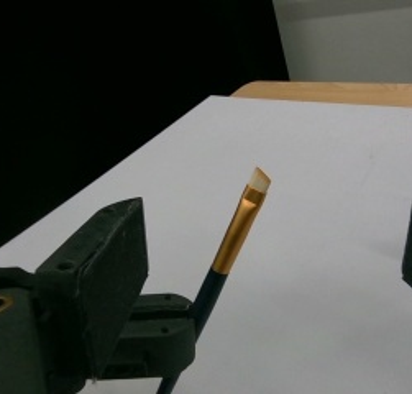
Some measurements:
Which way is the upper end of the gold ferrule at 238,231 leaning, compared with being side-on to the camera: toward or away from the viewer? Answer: toward the viewer
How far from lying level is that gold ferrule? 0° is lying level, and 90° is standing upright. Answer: 45°
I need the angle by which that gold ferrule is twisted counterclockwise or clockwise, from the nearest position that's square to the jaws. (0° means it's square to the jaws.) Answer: 22° clockwise
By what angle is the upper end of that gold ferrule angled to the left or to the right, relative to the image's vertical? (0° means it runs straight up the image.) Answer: 24° to the right
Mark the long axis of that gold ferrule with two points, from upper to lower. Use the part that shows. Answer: 256,189 and 219,273
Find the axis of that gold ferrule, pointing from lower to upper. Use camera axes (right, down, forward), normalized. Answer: [0.35, -0.88, -0.33]
